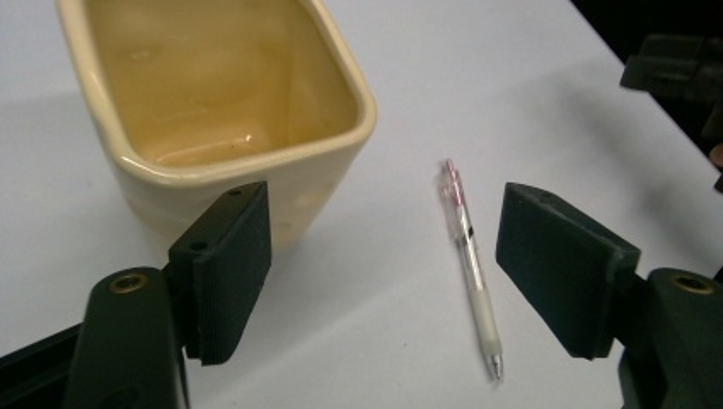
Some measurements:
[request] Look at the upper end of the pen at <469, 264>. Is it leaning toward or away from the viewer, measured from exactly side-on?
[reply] Away
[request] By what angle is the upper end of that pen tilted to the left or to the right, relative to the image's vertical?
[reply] 14 degrees left
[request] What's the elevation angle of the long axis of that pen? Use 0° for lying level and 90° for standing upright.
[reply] 0 degrees
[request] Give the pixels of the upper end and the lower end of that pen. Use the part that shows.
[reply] <443, 160> and <499, 382>
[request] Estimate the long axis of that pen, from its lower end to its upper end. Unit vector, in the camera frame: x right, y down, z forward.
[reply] (-0.14, -0.92, 0.37)
